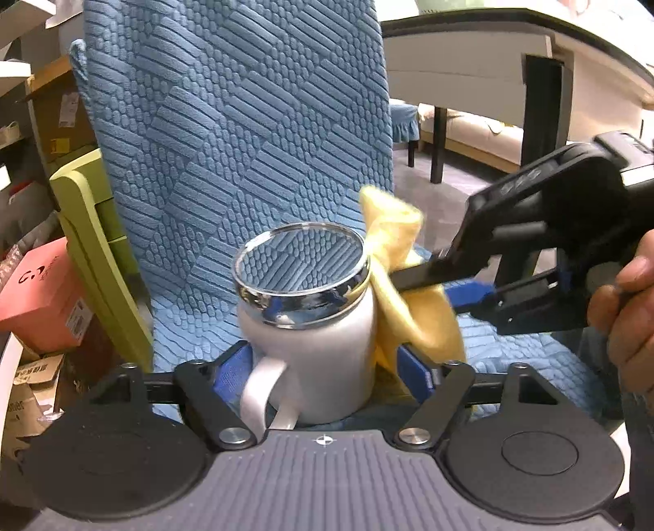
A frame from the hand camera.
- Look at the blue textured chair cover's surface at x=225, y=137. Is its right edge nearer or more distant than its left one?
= More distant
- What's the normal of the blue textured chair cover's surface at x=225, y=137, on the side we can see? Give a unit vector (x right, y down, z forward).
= x=0.45, y=0.33, z=-0.83
